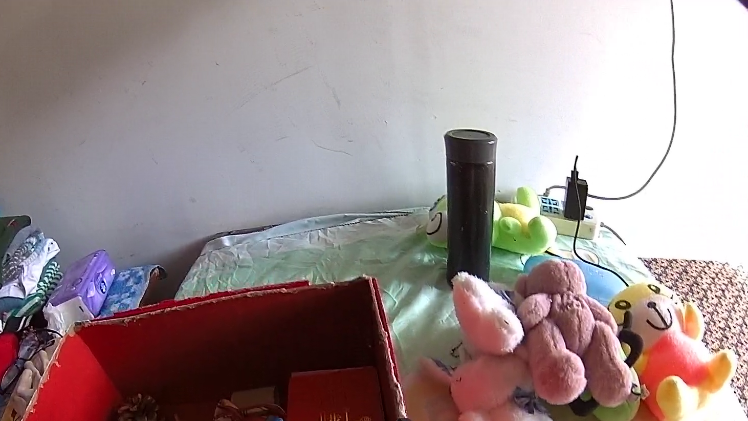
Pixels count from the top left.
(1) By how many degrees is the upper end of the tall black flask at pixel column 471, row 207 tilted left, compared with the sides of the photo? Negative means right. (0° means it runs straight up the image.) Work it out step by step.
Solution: Ends: upper column 472, row 129; lower column 466, row 285
Result: -2
